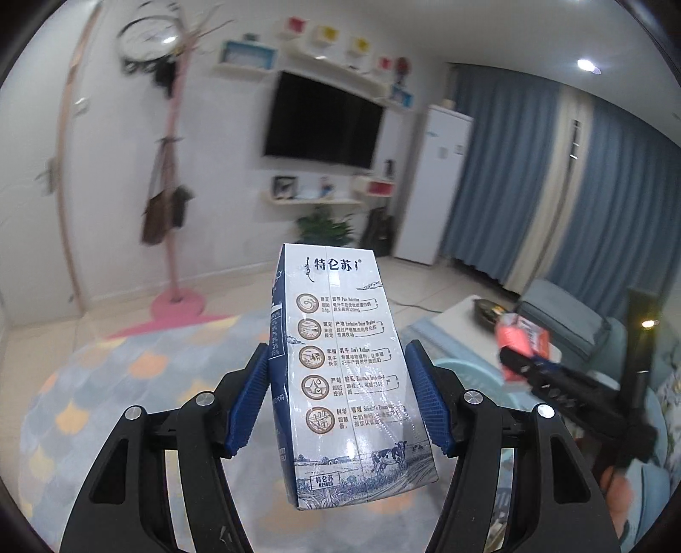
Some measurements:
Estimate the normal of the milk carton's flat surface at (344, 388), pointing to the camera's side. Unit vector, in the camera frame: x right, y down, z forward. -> x=0.21, y=-0.63, z=-0.75
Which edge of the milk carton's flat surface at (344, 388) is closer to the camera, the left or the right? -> the left edge
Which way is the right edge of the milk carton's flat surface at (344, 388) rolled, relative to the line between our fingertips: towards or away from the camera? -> away from the camera
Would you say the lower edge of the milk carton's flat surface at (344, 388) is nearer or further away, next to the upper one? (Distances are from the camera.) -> nearer
